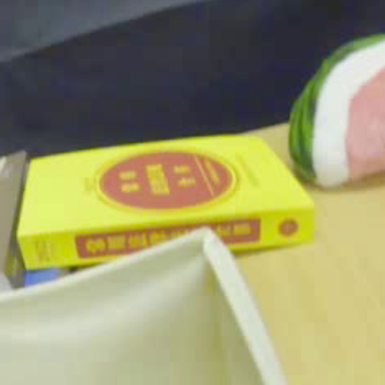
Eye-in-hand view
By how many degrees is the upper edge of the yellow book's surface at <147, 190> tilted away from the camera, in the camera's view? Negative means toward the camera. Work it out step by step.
Normal (right, down, forward): x=-0.03, y=-0.86, z=-0.51
Result: 59
